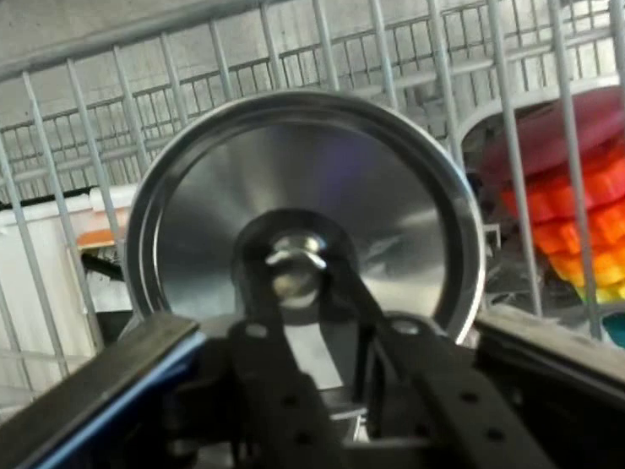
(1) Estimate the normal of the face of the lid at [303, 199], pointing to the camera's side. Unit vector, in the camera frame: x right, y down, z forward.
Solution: [0.09, 0.16, -0.98]
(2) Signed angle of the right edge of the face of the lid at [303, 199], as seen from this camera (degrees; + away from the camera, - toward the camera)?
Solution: 5
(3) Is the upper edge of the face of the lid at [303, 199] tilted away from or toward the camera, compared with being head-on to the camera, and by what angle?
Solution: toward the camera by 6 degrees
